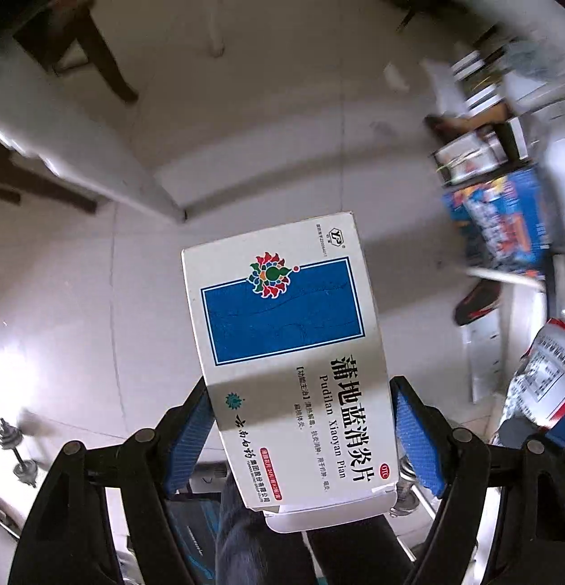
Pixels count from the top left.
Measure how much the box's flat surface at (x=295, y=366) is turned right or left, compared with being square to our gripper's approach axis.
Right by 2°
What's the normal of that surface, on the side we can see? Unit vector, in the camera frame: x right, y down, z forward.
(-0.03, -0.07, -1.00)
